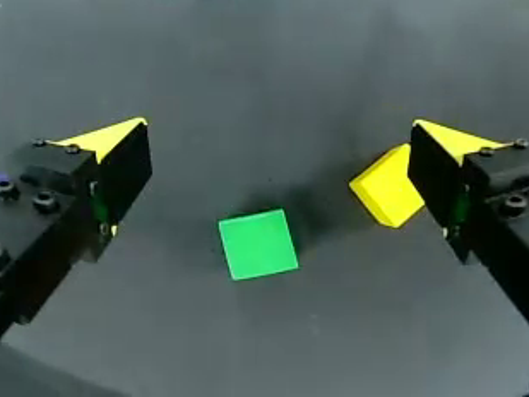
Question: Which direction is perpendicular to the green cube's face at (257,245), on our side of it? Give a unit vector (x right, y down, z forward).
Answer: [-0.02, 0.03, -1.00]

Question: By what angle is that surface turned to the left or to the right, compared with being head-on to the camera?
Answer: 2 degrees left

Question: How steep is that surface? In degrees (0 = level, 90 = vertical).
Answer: 1 degree

